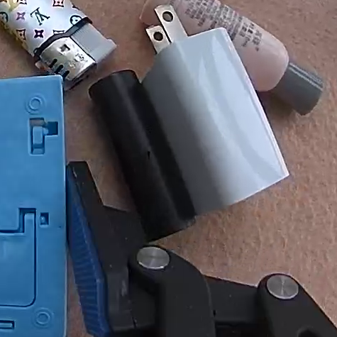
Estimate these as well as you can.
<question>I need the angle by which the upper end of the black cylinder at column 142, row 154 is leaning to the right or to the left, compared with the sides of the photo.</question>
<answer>20° left</answer>
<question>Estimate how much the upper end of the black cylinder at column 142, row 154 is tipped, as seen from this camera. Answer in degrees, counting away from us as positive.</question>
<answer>7</answer>
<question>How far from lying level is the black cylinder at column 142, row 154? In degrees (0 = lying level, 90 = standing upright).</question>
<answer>1°</answer>
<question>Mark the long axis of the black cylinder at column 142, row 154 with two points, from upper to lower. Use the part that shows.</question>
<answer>column 110, row 73 and column 171, row 234</answer>
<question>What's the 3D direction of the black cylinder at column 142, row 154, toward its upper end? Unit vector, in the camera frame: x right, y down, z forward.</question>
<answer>(-0.37, -0.93, 0.07)</answer>
